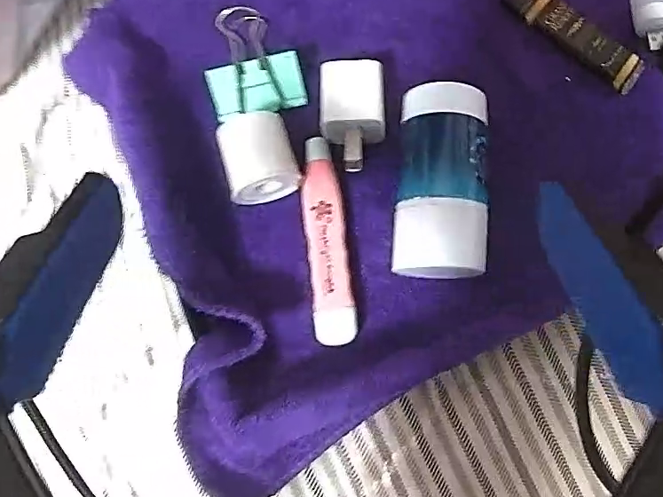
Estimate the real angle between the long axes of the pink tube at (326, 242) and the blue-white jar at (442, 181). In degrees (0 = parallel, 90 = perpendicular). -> 10°
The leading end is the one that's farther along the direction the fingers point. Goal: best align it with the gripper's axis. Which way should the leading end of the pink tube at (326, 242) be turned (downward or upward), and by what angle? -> turn it down by 41°
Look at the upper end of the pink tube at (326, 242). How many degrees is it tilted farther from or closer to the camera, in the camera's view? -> farther by 12°
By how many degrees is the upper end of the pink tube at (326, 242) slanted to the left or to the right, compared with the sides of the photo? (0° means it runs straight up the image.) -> left by 6°
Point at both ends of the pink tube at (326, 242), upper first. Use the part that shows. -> (315, 137) and (338, 346)
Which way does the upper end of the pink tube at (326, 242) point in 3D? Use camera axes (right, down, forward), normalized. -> [-0.10, -0.98, 0.18]
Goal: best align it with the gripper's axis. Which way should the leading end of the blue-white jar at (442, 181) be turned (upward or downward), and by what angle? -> turn it down by 43°
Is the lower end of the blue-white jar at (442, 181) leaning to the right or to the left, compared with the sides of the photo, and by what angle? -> right by 1°
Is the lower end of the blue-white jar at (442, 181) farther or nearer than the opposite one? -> nearer
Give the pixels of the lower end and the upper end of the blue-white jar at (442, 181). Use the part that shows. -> (442, 279) and (440, 82)
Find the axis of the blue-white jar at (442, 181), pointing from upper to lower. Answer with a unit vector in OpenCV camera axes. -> [-0.06, 0.99, -0.15]
